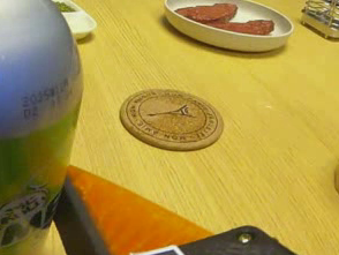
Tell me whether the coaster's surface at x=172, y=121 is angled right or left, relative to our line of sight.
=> Right
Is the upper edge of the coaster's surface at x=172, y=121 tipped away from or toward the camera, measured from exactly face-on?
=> Away
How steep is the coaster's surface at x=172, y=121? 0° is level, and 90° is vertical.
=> 2°
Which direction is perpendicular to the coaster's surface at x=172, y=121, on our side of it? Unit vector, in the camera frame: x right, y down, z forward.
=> (0.25, -0.72, -0.64)
